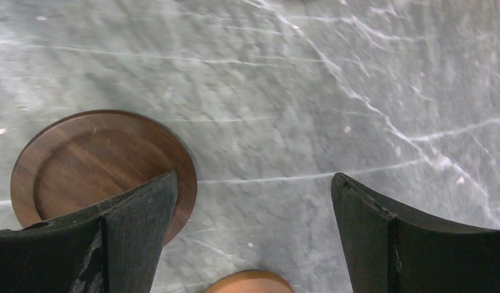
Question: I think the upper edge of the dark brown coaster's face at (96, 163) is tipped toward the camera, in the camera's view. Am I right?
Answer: yes

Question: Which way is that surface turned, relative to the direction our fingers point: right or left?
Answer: right

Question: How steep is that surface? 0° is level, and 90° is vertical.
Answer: 2 degrees

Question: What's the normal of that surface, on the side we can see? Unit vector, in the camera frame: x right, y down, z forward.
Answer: x=0.29, y=0.22, z=-0.93

